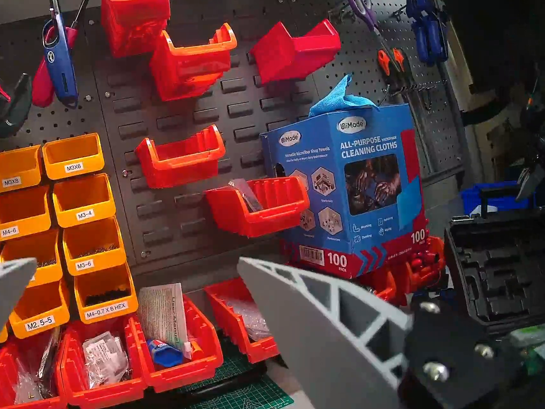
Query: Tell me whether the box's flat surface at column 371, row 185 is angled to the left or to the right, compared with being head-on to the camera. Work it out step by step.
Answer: Normal (right, down, forward): x=0.52, y=0.05, z=-0.86
Result: right
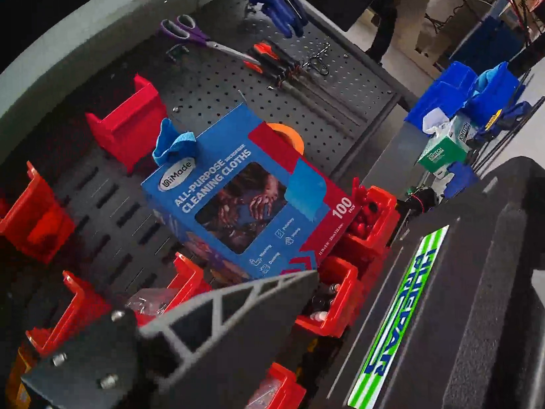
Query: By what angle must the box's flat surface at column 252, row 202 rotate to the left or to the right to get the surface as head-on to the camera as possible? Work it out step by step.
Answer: Normal (right, down, forward): x=0.19, y=-0.29, z=-0.94
Result: turn it left by 8°
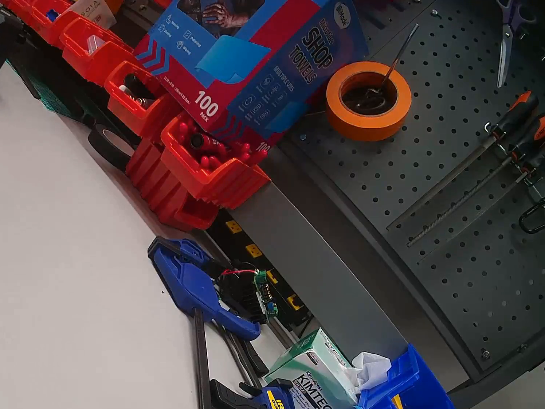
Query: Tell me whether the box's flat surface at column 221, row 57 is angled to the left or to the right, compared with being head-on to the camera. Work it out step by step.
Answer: Normal (right, down, forward): x=-0.30, y=-0.12, z=-0.95
Result: left
